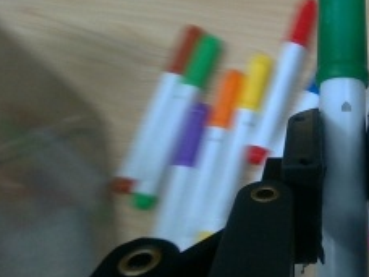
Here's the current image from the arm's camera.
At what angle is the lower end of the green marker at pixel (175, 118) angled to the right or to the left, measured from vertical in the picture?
24 deg left
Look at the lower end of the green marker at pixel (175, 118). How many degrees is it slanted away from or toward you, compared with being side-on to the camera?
17 deg toward
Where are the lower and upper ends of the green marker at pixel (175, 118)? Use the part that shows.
(136, 207) and (212, 36)
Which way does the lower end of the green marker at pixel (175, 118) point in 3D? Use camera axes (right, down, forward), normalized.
[-0.36, 0.90, -0.23]
